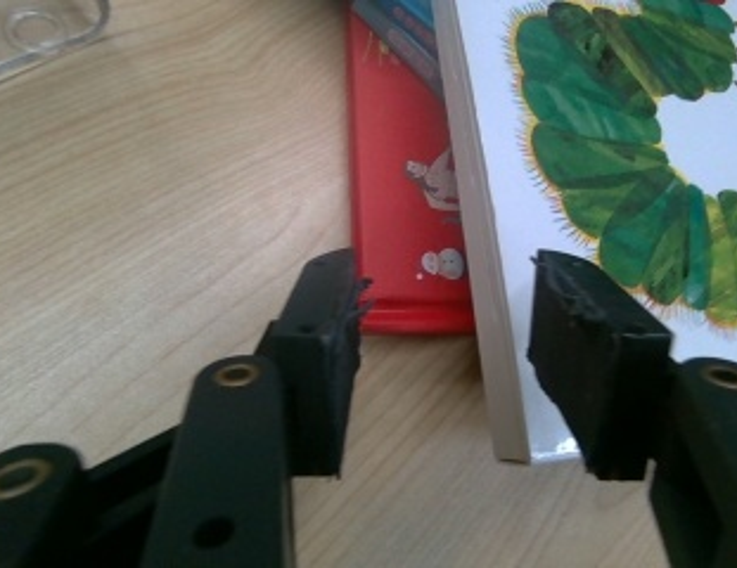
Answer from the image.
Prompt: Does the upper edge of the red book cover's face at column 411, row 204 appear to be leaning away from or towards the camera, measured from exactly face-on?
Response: away from the camera

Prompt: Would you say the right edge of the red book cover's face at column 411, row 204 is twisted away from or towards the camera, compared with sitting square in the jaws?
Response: away from the camera

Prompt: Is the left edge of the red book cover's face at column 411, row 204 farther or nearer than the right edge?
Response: nearer

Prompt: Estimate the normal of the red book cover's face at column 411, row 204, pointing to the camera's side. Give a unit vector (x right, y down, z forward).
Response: (0.23, -0.27, -0.93)

